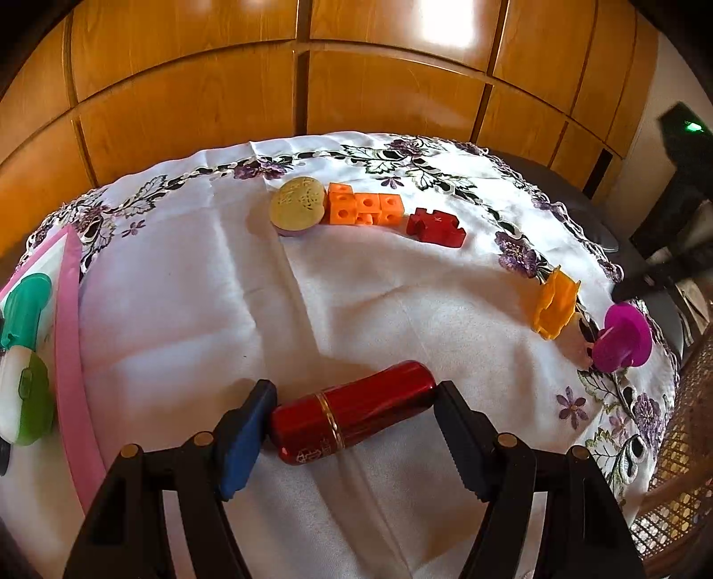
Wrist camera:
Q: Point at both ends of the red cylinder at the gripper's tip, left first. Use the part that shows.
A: (272, 442) and (432, 375)
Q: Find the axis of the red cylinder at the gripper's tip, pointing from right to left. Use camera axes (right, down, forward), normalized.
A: x=-0.88, y=0.22, z=-0.43
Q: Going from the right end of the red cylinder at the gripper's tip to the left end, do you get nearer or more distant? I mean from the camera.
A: Nearer
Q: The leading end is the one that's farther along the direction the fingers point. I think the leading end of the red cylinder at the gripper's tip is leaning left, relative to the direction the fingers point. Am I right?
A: No
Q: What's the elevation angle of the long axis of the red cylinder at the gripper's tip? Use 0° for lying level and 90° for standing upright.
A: 4°
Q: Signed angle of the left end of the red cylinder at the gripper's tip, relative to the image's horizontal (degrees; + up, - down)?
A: -23
